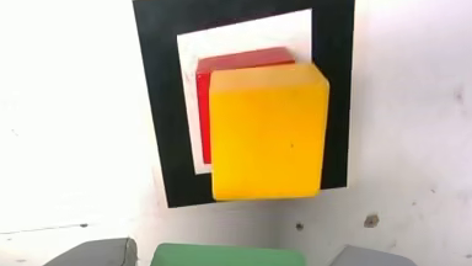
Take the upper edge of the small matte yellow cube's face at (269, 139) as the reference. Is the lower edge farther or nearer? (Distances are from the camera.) Farther
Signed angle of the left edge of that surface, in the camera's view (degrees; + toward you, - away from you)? 5
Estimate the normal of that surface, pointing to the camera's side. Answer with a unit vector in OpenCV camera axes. (0.02, 0.29, -0.96)
